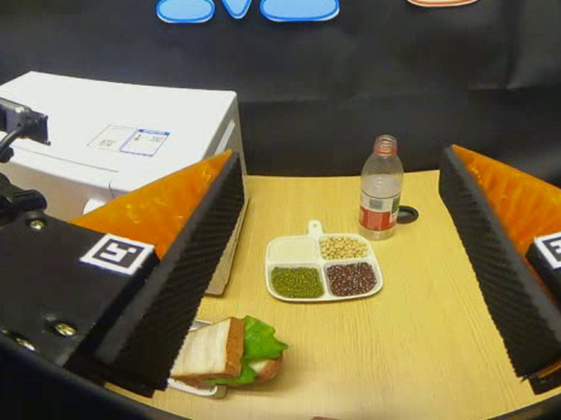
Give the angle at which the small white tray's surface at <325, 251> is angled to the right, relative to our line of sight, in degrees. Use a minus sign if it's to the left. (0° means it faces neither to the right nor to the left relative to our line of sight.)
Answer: -3
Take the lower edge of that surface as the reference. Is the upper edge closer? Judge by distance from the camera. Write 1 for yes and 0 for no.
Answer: 0
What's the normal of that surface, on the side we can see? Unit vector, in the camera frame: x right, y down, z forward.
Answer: (-0.09, -0.71, -0.70)
